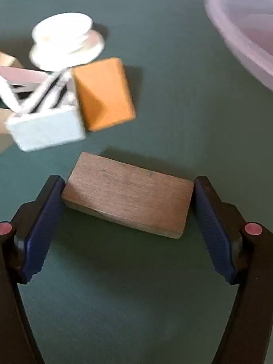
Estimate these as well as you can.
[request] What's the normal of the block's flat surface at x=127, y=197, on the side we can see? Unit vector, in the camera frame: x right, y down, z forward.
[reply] x=0.01, y=-0.34, z=-0.94
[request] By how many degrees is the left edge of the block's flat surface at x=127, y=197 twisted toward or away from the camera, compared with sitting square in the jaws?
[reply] 1° away from the camera
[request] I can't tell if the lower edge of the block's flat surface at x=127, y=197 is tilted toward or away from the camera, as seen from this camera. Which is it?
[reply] toward the camera
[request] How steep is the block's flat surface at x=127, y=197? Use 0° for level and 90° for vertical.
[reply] 4°
